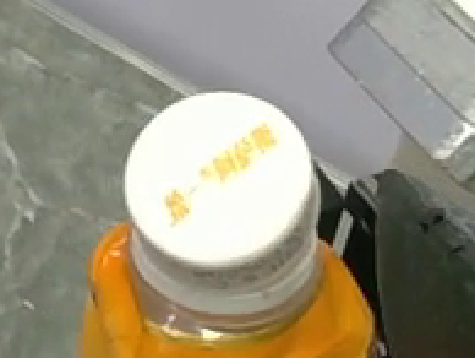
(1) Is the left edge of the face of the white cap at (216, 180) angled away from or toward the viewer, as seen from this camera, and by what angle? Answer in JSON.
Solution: {"direction": "away", "degrees": 4}
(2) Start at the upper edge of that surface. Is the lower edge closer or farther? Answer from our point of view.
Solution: closer
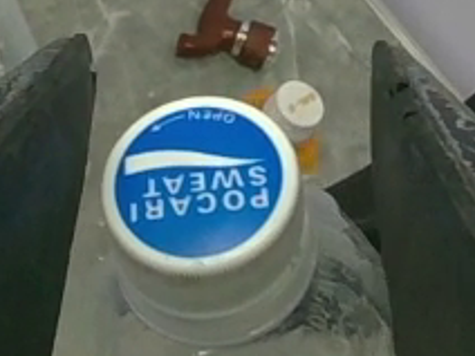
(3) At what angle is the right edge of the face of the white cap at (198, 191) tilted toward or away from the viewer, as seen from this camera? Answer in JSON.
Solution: {"direction": "toward", "degrees": 8}
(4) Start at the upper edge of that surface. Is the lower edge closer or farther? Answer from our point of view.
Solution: closer
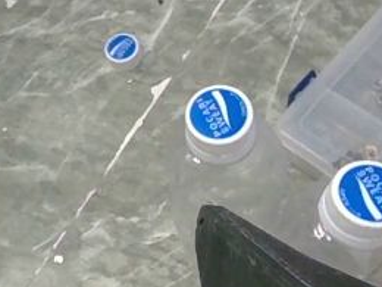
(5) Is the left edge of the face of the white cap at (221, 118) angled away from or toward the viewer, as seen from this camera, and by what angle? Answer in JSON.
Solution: {"direction": "away", "degrees": 2}
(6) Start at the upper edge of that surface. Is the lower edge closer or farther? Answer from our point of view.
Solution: closer
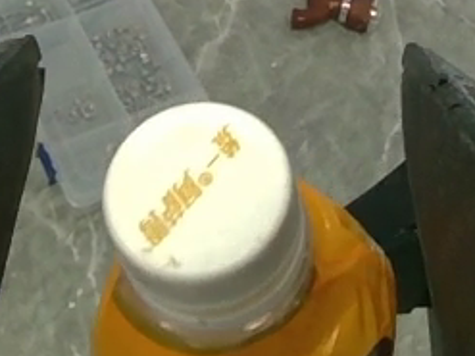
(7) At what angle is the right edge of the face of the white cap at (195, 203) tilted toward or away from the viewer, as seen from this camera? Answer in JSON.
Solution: {"direction": "toward", "degrees": 5}
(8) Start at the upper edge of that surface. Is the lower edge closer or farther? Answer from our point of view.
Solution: closer
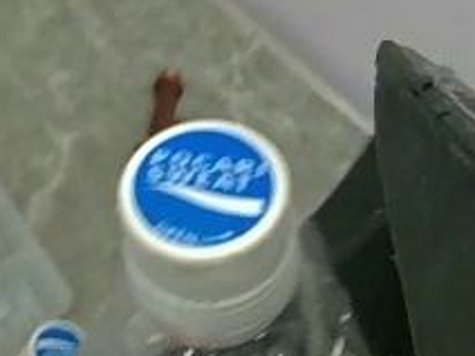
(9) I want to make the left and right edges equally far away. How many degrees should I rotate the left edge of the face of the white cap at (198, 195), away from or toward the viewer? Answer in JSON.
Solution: {"turn": "toward", "degrees": 8}
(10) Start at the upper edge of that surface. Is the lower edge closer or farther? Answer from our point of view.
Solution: closer
